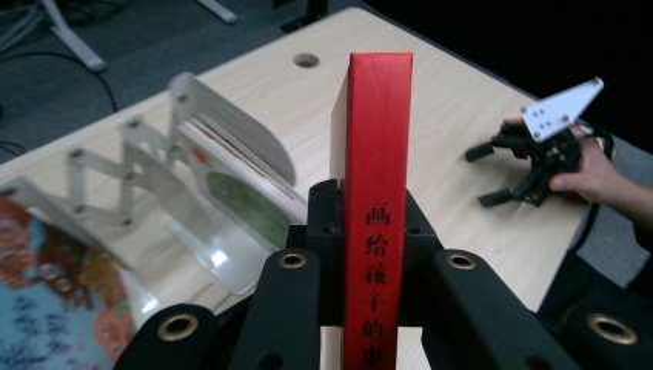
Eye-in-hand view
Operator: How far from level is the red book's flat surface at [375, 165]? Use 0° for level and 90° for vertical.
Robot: 47°
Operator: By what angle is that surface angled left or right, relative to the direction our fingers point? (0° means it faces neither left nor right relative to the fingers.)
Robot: 0°
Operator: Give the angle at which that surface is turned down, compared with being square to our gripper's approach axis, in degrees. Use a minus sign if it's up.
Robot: -7
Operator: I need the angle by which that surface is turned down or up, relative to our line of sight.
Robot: 7° down
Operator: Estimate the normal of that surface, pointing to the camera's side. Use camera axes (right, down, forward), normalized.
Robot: (0.00, 0.18, -0.98)
